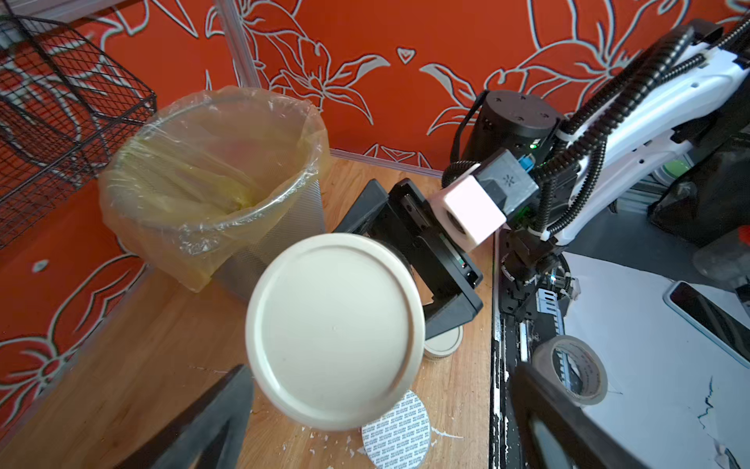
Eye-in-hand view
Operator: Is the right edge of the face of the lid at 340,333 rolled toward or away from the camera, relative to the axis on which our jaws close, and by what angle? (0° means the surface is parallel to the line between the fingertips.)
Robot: 1° away from the camera
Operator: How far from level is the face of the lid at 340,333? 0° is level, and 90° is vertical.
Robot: 37°
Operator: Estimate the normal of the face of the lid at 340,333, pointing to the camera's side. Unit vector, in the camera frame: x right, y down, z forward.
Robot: [0.00, 0.03, -1.00]
